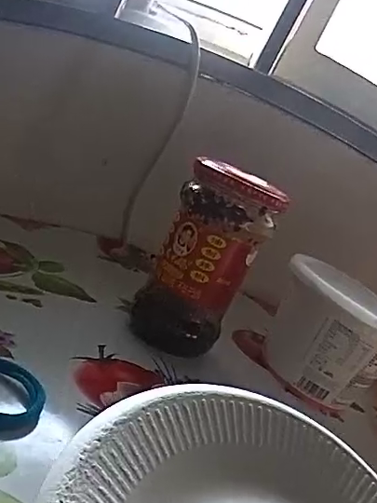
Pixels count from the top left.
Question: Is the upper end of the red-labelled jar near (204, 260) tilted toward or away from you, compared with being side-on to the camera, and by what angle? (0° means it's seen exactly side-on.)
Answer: 15° toward me.

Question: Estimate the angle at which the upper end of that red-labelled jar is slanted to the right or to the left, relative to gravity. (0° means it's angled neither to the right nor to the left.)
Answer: 2° to the left.

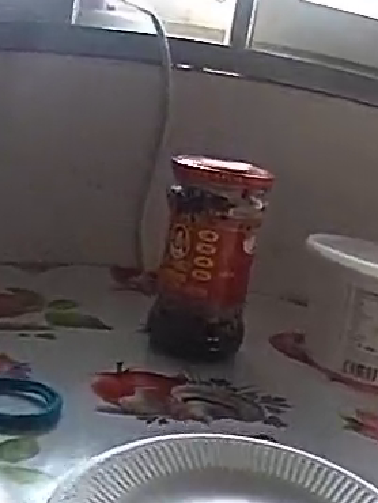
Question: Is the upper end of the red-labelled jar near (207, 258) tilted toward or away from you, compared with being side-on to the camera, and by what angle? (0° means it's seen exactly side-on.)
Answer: 14° toward me.

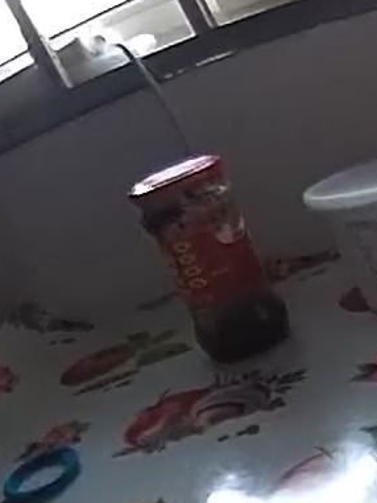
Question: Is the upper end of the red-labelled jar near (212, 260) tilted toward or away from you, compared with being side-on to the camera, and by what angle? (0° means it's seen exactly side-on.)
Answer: 14° toward me.

